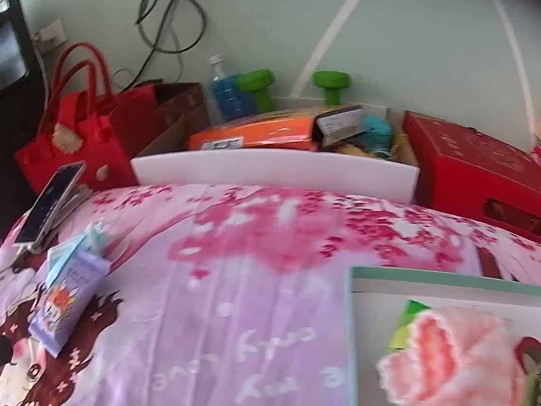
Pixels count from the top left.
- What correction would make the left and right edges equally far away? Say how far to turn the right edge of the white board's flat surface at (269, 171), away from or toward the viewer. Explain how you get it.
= Normal (right, down, forward): (-0.22, 0.38, -0.90)
Result: Turn it away from the viewer by 13 deg.
